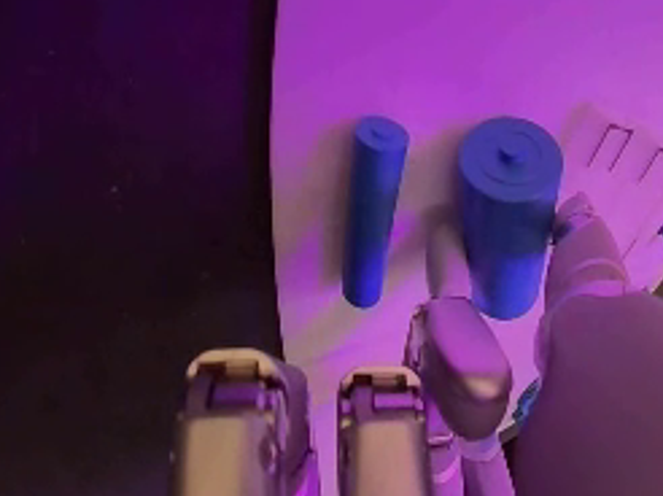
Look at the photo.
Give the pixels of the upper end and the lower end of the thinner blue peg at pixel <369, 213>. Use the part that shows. <384, 117> and <359, 308>
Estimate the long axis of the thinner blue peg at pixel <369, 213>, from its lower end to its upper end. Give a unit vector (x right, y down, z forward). (0.04, -0.74, -0.67)
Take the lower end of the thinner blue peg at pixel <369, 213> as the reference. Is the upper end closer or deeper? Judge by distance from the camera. closer
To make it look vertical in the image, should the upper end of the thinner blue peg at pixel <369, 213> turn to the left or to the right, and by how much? turn it 7° left
